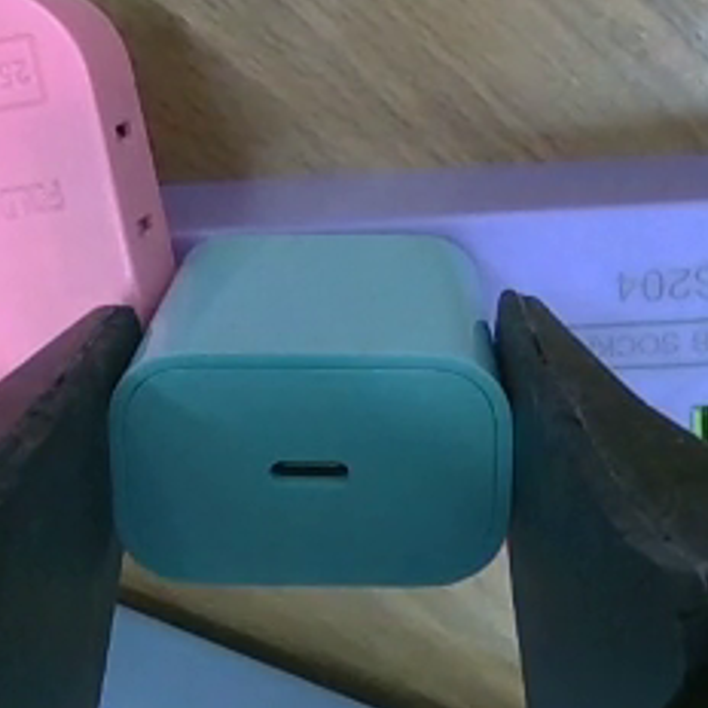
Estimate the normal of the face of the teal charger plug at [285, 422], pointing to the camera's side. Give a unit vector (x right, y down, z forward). [-0.02, 0.37, -0.93]
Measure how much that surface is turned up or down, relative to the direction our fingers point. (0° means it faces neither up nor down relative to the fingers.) 37 degrees up
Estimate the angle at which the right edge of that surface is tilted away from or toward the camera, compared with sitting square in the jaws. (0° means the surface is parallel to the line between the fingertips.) 1 degree toward
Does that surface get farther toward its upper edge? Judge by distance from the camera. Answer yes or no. no
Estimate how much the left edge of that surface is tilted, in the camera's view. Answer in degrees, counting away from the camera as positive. 5
